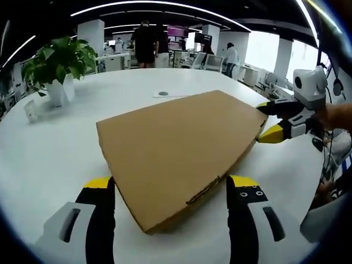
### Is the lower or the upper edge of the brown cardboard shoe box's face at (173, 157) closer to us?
the lower edge

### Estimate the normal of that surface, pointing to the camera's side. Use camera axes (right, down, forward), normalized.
x=0.09, y=-0.76, z=-0.65

